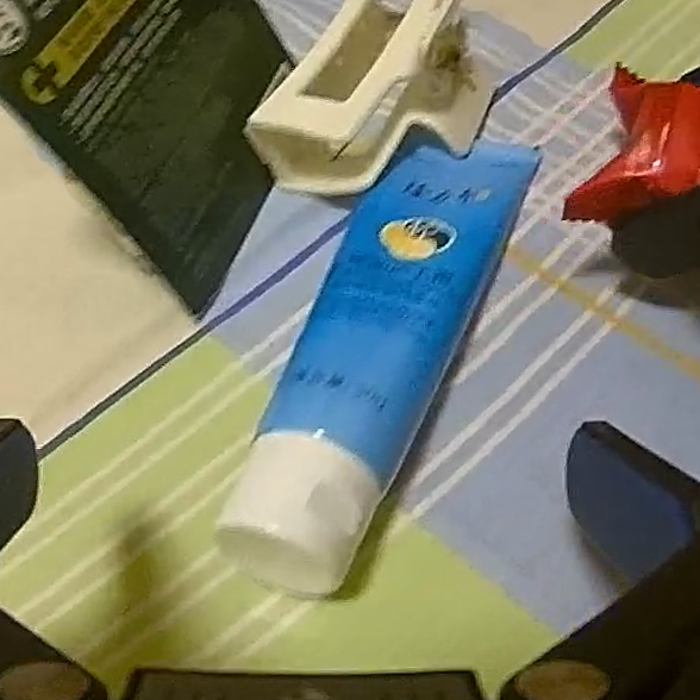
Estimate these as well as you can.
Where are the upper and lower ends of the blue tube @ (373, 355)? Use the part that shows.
(473, 122) and (266, 583)
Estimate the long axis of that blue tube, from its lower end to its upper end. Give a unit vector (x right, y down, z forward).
x=0.32, y=-0.68, z=0.65
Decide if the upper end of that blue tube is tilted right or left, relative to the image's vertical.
right
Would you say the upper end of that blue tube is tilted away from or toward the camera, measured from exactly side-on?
away
